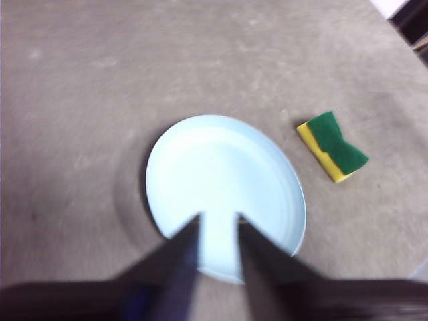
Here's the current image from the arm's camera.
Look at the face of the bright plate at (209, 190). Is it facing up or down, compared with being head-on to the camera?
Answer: Up
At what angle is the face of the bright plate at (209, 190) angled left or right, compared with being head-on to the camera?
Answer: Right by 24 degrees
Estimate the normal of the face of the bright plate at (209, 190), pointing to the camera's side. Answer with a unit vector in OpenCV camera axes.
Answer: (0.38, -0.47, -0.80)
